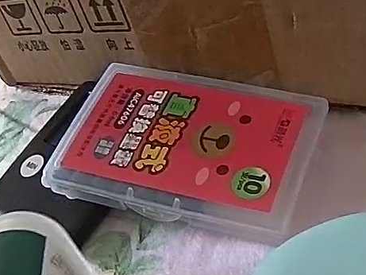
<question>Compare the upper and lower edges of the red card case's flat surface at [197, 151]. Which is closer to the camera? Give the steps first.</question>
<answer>Normal (right, down, forward): [-0.20, -0.64, -0.74]
Result: lower</answer>
